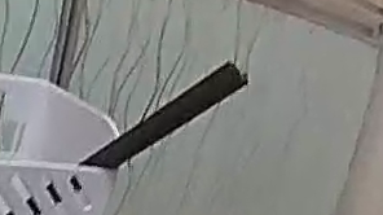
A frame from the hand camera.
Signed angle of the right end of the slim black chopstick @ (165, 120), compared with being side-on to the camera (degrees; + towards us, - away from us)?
12

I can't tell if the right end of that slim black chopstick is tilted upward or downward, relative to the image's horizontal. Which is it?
up

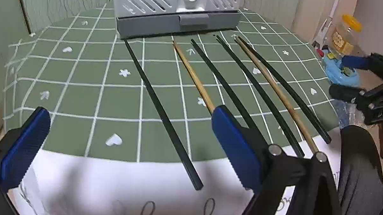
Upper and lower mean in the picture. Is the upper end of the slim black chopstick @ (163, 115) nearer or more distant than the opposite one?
more distant

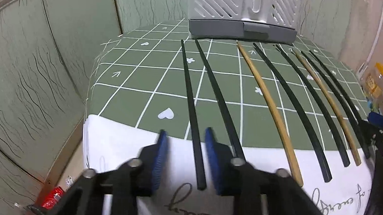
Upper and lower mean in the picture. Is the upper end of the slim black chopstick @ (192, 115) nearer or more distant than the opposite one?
more distant

